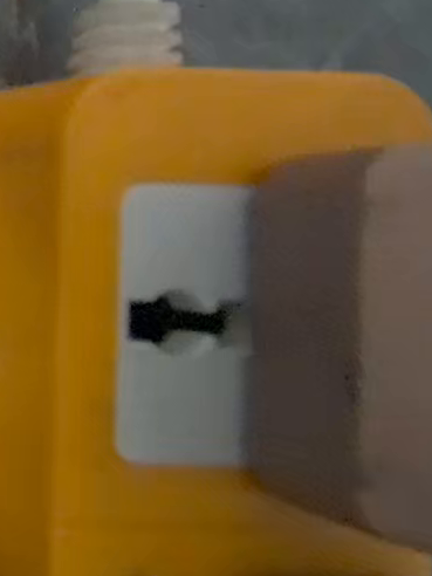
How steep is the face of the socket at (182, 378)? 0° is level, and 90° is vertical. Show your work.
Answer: Normal (right, down, forward): x=0.69, y=0.05, z=-0.72
Up: x=0.70, y=0.05, z=-0.71
Result: 0 degrees
